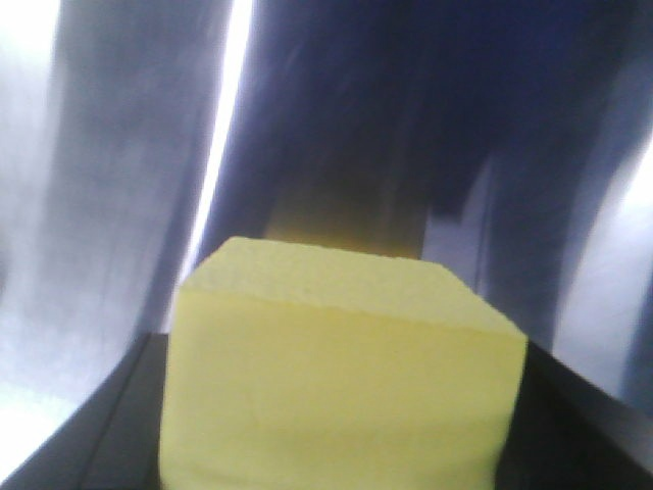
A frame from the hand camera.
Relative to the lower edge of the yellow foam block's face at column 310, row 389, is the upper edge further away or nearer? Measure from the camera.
nearer
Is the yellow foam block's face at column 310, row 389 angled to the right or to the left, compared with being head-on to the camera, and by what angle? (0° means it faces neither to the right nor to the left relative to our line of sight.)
right by 2 degrees
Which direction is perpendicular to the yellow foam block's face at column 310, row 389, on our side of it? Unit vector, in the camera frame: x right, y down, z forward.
x=0.06, y=0.10, z=-0.99
